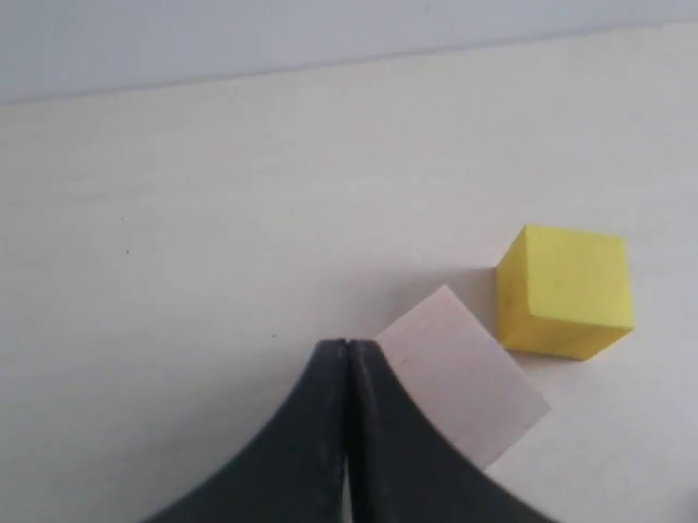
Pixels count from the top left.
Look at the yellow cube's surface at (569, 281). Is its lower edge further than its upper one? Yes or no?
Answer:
No.
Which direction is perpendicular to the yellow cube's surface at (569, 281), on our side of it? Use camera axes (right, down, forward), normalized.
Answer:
(0.06, -0.41, -0.91)
